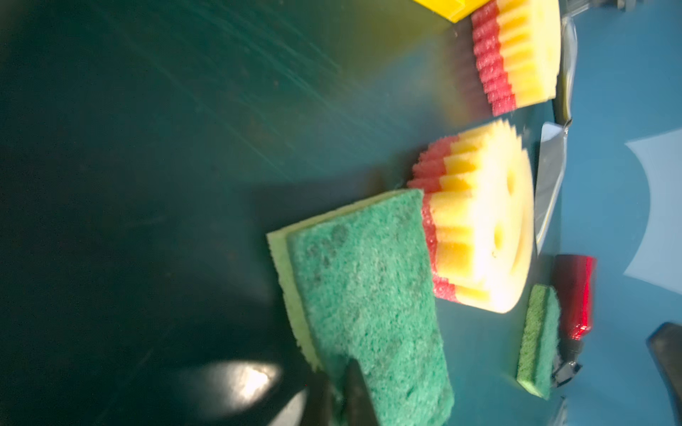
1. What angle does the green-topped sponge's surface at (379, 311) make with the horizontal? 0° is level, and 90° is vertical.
4°
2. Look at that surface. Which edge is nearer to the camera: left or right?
the left edge
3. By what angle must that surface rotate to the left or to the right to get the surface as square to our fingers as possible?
turn it 38° to the left
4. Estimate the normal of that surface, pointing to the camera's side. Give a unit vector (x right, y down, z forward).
[0.60, -0.08, -0.80]
